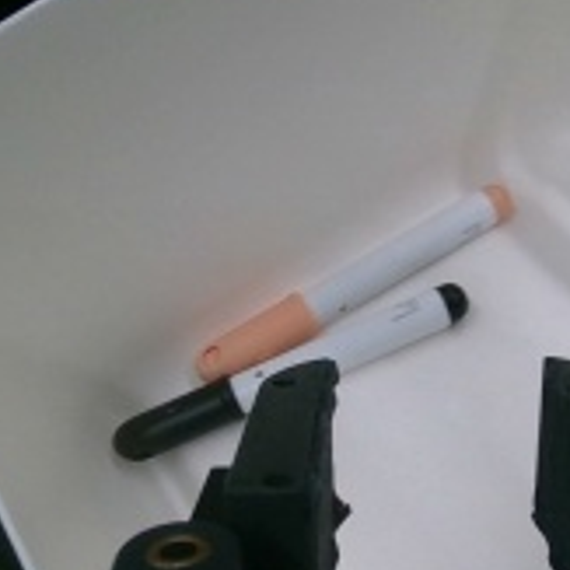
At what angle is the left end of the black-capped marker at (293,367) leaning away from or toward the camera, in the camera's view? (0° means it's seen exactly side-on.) Toward by 2 degrees.
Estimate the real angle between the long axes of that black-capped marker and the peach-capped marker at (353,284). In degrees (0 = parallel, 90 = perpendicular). 8 degrees.
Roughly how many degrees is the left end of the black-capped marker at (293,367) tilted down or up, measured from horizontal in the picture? Down by 23 degrees.
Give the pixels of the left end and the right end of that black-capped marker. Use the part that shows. (114,444) and (464,294)
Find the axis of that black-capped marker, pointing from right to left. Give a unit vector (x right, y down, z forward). x=-0.92, y=0.38, z=-0.06
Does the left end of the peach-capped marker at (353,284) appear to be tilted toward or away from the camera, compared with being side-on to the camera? Toward.
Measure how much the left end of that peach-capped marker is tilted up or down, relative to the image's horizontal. Down by 30 degrees.
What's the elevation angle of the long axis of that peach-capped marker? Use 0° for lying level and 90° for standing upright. 3 degrees.
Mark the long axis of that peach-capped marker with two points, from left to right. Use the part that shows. (199,372) and (509,196)
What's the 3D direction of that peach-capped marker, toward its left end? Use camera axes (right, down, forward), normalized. x=-0.86, y=0.49, z=-0.12
